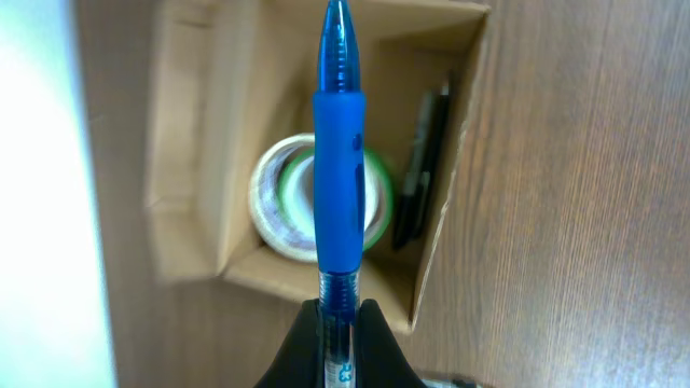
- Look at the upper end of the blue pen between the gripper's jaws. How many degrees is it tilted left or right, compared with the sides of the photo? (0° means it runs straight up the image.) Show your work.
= Ends: upper [341, 0]; lower [338, 386]
Result: 0°
